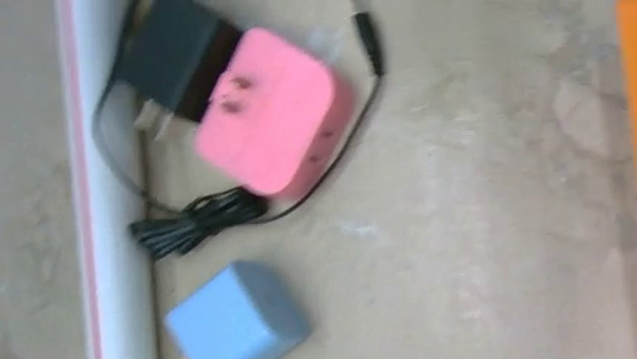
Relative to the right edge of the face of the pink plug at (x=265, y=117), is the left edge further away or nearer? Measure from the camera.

further away

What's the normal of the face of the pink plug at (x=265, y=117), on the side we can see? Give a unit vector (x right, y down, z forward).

[-0.56, -0.19, -0.81]

